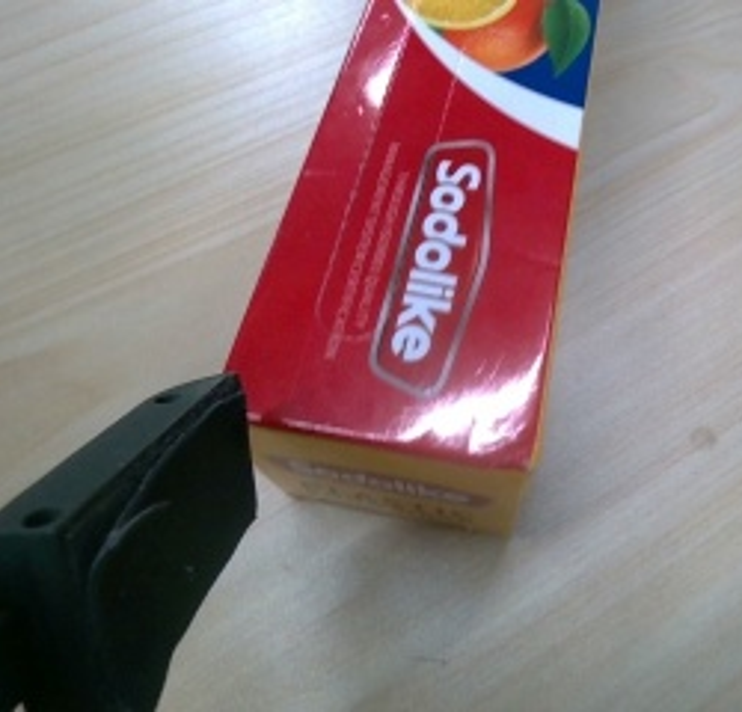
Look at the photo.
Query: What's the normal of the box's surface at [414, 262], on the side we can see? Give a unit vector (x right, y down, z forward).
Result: (-0.16, -0.40, -0.90)
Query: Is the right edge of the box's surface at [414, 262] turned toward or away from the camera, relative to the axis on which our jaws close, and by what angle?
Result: 0°
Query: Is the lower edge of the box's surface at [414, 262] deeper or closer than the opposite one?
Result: closer
